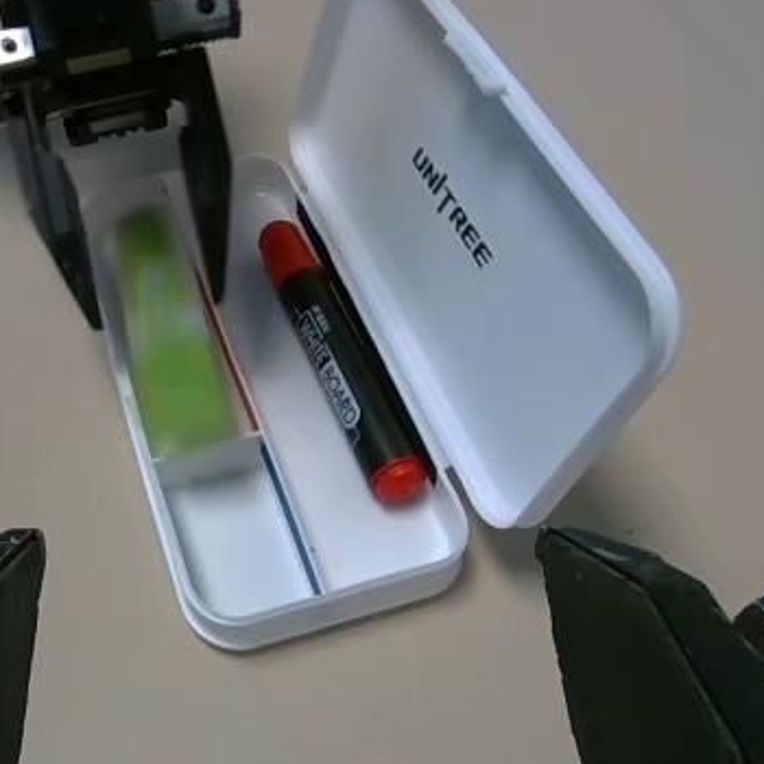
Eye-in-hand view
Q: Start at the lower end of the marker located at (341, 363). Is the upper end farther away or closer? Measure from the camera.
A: Farther away.
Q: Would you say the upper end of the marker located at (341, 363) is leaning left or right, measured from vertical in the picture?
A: Left.
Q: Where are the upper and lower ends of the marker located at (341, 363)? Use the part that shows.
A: (274, 220) and (404, 501)
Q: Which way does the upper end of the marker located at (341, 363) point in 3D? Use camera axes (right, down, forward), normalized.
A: (-0.36, -0.73, 0.58)
